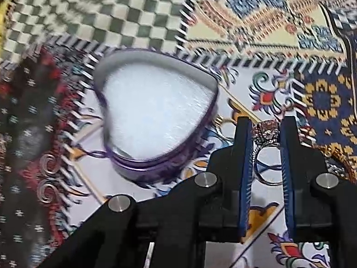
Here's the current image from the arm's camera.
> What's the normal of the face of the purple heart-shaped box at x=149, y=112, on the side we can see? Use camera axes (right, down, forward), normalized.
[0.08, -0.52, -0.85]
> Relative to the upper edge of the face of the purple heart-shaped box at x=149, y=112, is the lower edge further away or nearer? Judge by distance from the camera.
Nearer
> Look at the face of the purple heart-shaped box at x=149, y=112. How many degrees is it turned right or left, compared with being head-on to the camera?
Right by 1 degree
